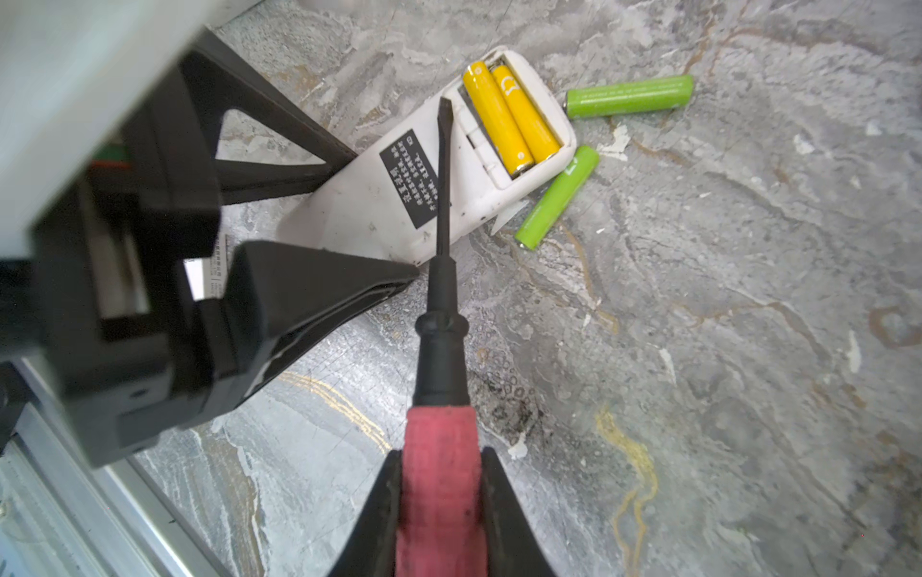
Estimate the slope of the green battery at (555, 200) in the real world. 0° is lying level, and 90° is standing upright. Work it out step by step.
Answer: Ends: lower (522, 244); upper (593, 149)
Axis, upper to lower (right, down, forward): (-0.62, 0.78, 0.08)
Up: (-0.20, -0.04, -0.98)
Result: 0 deg
